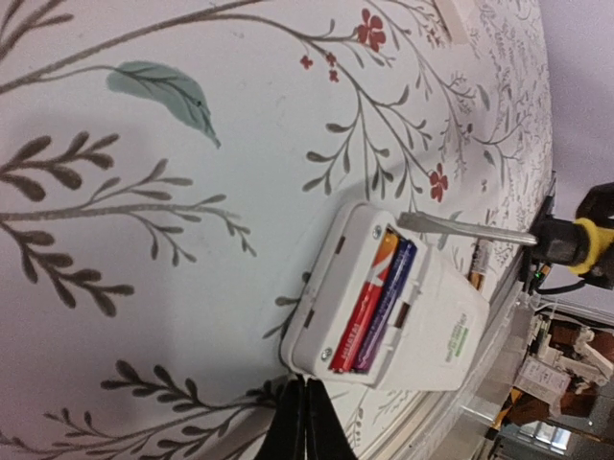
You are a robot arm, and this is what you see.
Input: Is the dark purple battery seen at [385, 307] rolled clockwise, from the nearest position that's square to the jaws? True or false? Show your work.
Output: Ends: upper [409, 241]; lower [358, 372]
Axis, lower to upper (right, down, forward): (0.38, -0.91, 0.14)
Fingers: (0.00, -0.44, 0.90)
Result: true
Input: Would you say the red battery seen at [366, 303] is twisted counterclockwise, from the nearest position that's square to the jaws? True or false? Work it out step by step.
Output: Ends: upper [393, 233]; lower [336, 372]
Axis, lower to upper (right, down, forward): (0.39, -0.90, 0.18)
Fingers: (0.00, -0.44, 0.90)
Result: false
